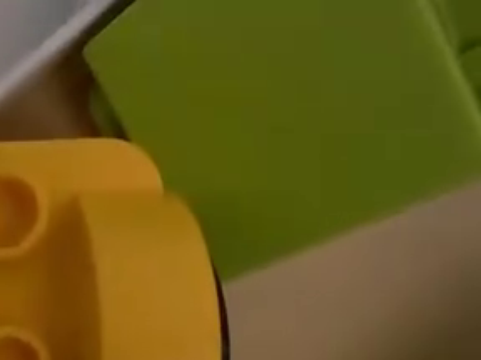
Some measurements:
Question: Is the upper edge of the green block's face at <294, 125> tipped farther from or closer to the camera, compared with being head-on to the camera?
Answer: closer to the camera

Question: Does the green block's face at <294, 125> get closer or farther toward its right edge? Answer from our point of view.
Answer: closer

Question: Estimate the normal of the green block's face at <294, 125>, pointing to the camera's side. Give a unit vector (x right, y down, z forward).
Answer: x=-0.31, y=0.23, z=-0.92

